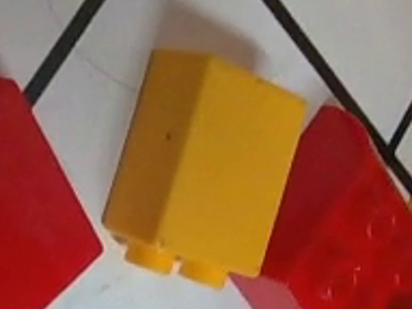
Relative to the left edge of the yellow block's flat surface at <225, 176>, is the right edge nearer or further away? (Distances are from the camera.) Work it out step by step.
Normal (right, down, forward): [0.71, 0.16, -0.68]
Result: Further away.

